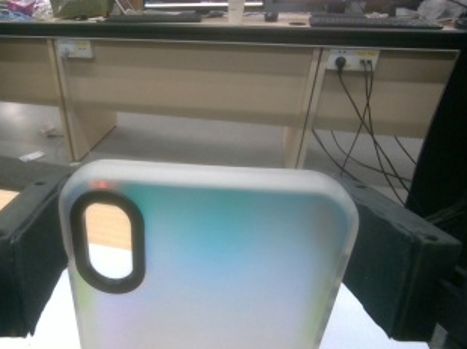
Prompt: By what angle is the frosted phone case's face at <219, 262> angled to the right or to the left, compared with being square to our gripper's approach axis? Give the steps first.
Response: Normal (right, down, forward): x=0.12, y=0.39, z=-0.91
Fingers: x=-0.20, y=-0.32, z=0.92
Result: 5° to the left

